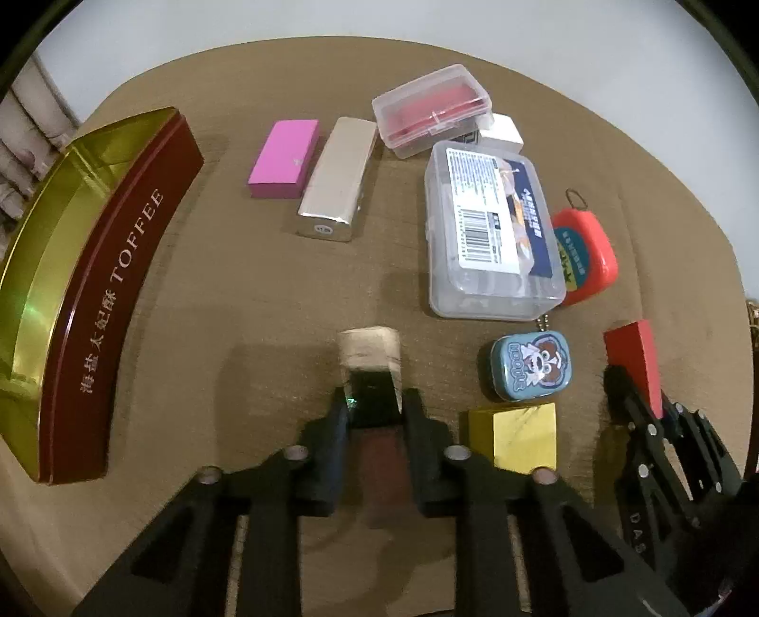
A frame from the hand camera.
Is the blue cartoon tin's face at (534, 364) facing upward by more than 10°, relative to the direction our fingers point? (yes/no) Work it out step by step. Normal (right, down, forward): [0.02, -0.32, -0.95]
Fingers: [-0.02, -0.22, 0.97]
Result: Yes.
